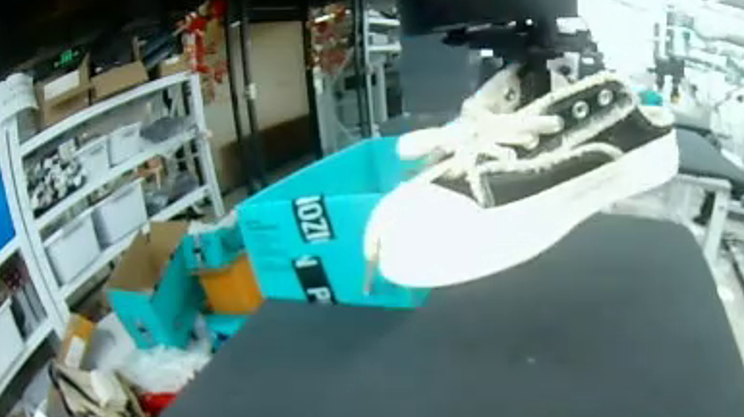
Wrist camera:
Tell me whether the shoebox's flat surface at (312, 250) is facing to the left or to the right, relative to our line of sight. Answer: to the left
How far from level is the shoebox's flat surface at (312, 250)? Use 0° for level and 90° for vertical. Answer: 89°
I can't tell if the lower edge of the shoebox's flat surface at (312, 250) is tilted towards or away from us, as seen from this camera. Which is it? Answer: away from us
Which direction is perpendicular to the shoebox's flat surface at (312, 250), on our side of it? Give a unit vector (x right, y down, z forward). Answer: [-0.47, 0.34, -0.81]
